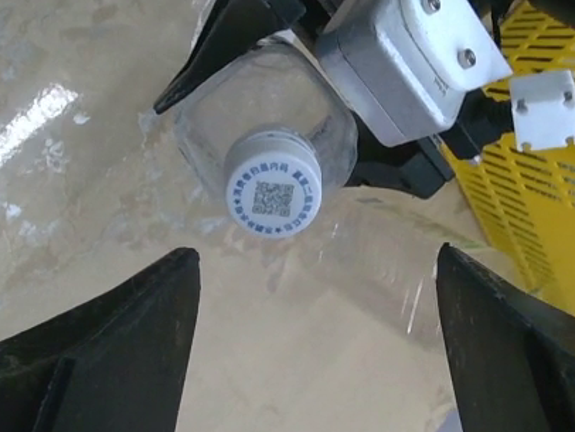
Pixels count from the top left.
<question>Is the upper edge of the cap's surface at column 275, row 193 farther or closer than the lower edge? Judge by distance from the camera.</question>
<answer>Closer</answer>
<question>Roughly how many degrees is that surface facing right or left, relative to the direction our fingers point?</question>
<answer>0 degrees</answer>
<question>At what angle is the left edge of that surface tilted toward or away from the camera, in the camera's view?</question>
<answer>Away from the camera by 5 degrees</answer>
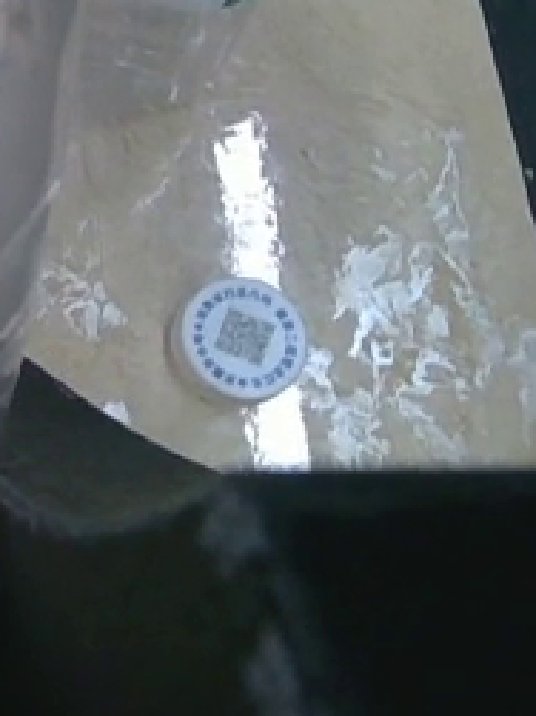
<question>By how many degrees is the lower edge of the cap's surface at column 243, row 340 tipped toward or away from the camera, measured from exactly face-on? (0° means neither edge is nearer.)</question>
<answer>Toward the camera by 9 degrees</answer>
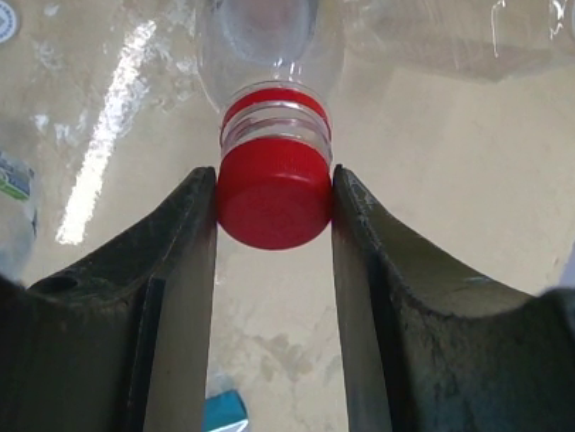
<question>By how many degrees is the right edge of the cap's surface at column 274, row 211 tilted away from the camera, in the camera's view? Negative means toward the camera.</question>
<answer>3</answer>
